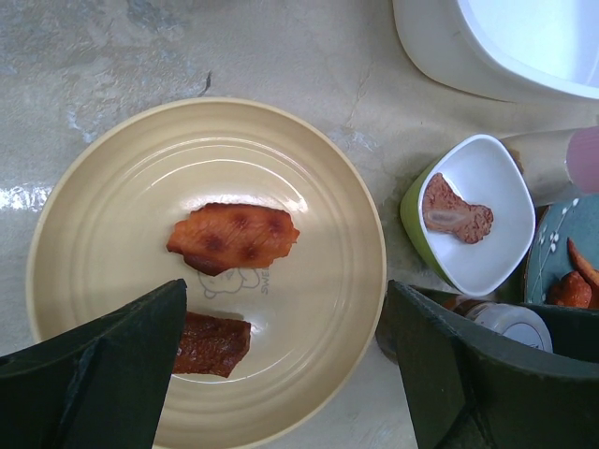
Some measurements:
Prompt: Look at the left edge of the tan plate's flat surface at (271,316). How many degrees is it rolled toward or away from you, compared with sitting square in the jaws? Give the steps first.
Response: Normal (right, down, forward): (0.39, -0.03, -0.92)
Line between the fingertips: (1.00, 0.00, 0.00)
Result: 23° toward me

